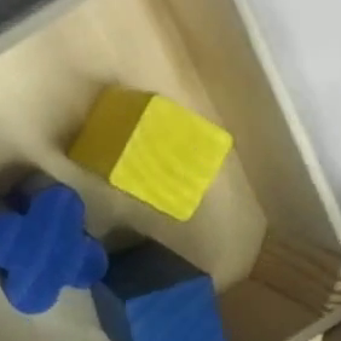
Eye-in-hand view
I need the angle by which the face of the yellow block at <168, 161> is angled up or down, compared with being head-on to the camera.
5° down
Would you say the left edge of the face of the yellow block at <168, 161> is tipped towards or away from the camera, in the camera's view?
towards
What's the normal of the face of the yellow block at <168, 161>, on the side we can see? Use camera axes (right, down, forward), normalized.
x=0.29, y=0.10, z=-0.95
